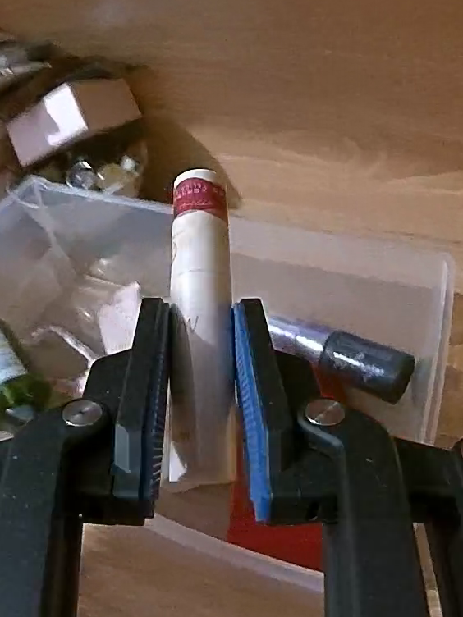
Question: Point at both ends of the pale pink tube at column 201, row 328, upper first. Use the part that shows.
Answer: column 202, row 170 and column 200, row 484

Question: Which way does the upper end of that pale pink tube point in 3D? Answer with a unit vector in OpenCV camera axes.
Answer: [-0.03, -0.90, 0.44]

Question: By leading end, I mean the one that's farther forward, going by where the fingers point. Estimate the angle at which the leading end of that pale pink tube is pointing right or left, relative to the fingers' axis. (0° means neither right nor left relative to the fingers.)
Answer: 1 degree right

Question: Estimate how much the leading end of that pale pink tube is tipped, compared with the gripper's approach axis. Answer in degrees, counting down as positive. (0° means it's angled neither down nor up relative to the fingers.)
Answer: -36

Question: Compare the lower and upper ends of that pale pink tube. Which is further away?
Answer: the upper end

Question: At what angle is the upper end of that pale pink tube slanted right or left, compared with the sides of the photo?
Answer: 0 degrees

